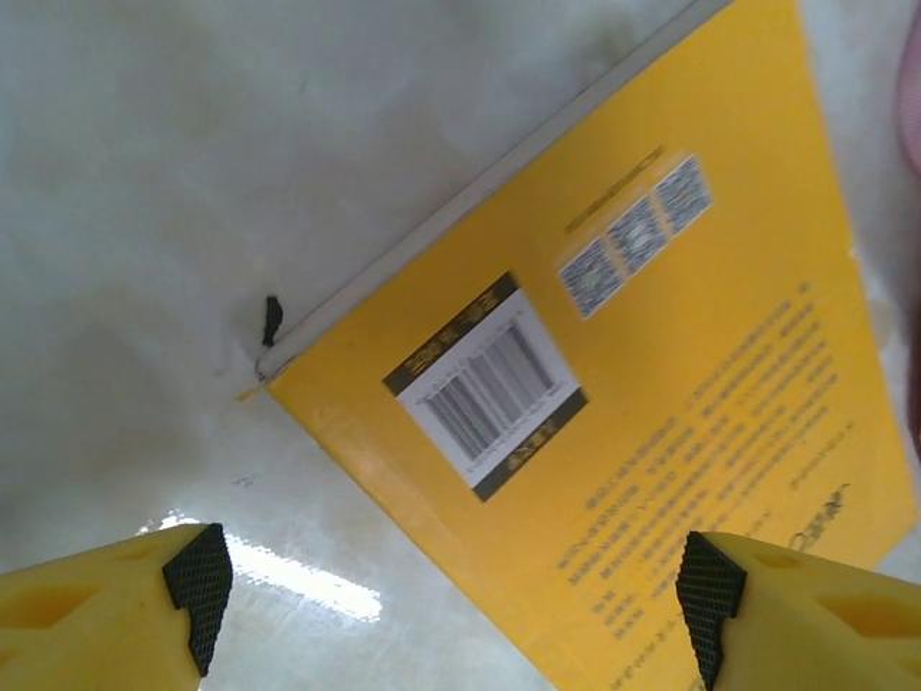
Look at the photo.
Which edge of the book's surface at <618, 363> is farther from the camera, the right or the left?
The right edge.
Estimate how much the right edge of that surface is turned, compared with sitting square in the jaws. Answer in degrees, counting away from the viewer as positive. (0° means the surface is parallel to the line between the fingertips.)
26
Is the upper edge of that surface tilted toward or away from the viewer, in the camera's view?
Toward the viewer.
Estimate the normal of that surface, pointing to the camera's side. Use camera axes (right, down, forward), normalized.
(0.44, 0.22, -0.87)
